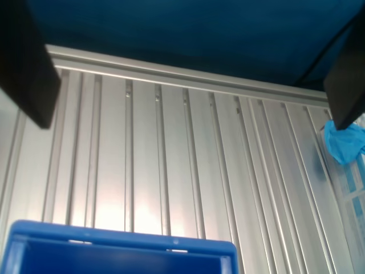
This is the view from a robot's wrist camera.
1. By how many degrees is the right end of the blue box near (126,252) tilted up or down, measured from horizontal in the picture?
Down by 3 deg
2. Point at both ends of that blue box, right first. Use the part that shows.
(238,257) and (5,247)
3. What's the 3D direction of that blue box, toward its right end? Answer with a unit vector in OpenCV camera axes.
[0.98, 0.10, 0.16]
